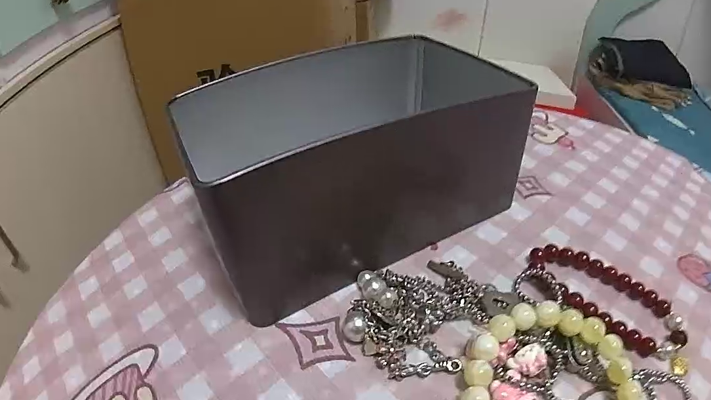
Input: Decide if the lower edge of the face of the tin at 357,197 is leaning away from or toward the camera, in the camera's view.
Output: Away.
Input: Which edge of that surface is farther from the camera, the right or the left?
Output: Right.
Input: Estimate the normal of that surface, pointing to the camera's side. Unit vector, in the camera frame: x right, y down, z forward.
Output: (0.50, 0.50, -0.71)
